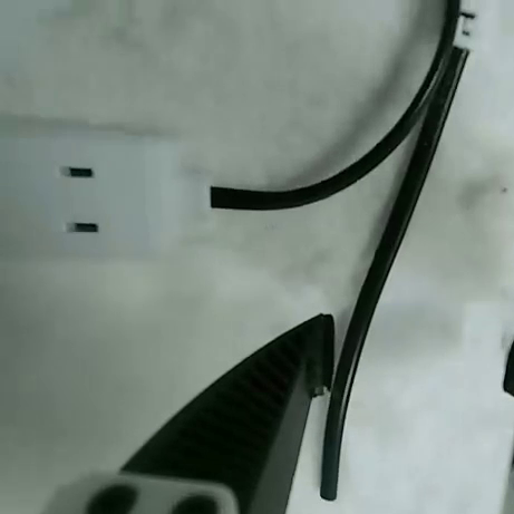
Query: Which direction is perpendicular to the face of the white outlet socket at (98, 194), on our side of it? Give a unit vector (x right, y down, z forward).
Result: (-0.14, 0.20, -0.97)
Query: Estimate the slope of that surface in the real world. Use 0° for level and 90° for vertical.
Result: 1°.
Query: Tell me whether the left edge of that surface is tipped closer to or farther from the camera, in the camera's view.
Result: Farther.
